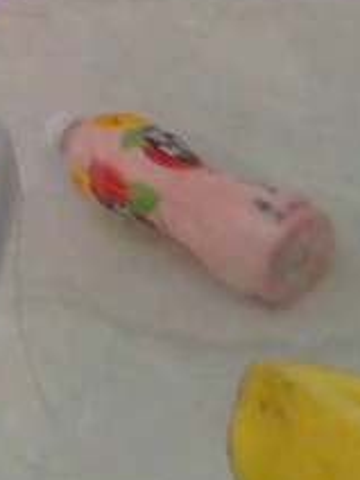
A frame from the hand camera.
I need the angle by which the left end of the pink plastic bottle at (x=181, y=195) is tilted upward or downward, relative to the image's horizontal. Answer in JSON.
{"direction": "up", "degrees": 31}
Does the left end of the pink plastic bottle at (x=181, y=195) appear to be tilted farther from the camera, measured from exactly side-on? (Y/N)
Y
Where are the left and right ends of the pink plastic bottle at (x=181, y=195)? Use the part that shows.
(x=58, y=121) and (x=320, y=279)
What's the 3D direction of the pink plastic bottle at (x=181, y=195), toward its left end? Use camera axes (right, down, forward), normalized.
x=-0.69, y=-0.47, z=0.55
